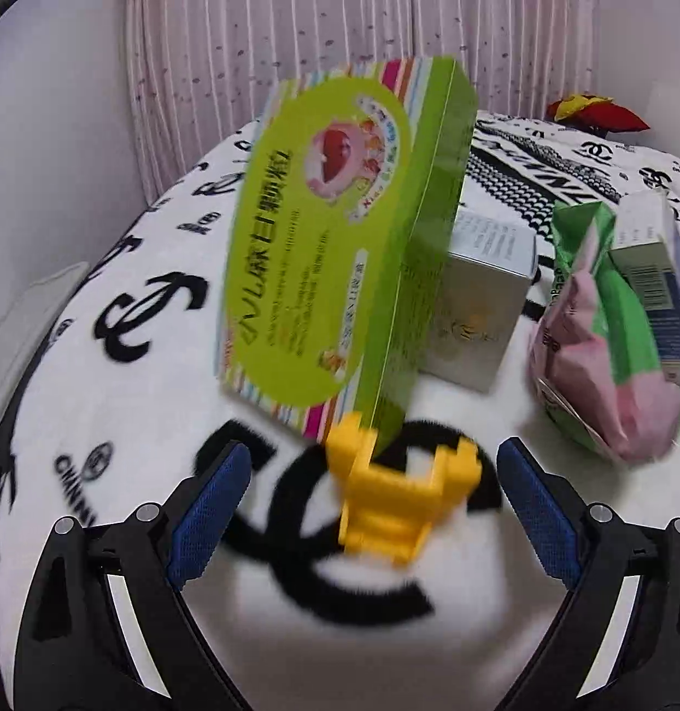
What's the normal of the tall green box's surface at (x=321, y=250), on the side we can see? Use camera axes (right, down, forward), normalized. x=-0.57, y=0.15, z=-0.81
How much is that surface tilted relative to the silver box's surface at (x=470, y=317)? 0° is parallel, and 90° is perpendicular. 29 degrees
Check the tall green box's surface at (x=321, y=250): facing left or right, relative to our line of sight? Left
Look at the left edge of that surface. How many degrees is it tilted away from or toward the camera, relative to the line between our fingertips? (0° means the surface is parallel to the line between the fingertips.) 29 degrees away from the camera
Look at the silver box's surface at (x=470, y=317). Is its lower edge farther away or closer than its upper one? Farther away
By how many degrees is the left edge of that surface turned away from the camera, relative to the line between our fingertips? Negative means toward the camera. 18
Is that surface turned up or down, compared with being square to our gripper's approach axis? Down
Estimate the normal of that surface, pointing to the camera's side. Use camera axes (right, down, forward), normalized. x=-0.38, y=0.60, z=-0.70
